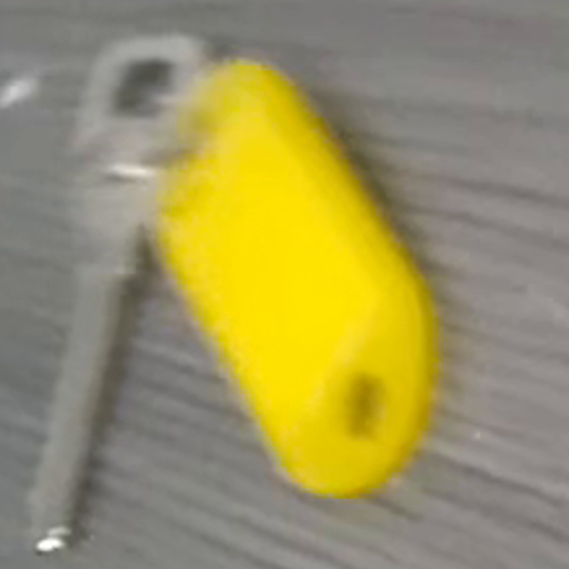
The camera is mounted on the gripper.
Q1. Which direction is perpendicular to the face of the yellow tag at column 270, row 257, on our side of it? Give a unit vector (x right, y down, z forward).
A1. [-0.82, -0.24, -0.52]

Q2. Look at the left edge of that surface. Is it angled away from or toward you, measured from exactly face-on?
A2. away from me

